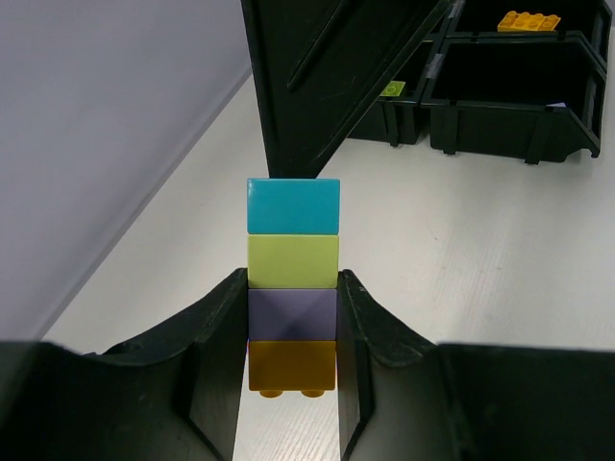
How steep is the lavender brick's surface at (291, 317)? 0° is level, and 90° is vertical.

42°

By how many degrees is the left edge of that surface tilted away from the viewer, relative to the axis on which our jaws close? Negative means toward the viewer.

-1

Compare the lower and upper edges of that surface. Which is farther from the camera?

Lower

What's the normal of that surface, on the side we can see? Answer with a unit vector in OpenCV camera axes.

x=0.02, y=0.09, z=-1.00

